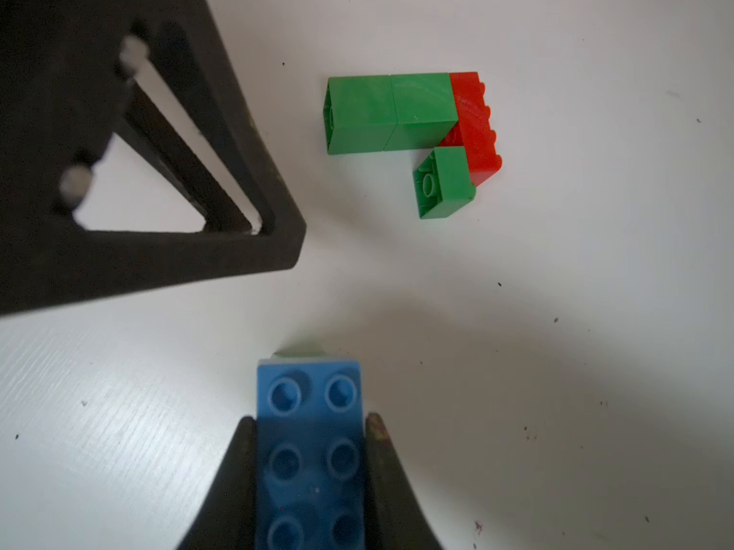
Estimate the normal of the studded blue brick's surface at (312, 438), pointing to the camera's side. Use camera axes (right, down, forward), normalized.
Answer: [0.20, -0.17, -0.97]
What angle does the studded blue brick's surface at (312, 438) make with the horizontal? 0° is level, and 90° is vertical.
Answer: 5°
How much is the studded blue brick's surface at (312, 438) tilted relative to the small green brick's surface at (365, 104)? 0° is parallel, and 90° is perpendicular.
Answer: 5°
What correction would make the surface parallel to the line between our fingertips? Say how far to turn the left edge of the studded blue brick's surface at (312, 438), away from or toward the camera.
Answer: turn it away from the camera by 1°
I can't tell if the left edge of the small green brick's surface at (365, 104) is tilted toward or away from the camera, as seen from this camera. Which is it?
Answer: toward
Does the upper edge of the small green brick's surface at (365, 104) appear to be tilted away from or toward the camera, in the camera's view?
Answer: away
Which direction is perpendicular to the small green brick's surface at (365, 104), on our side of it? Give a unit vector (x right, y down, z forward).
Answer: [0.28, -0.16, -0.95]
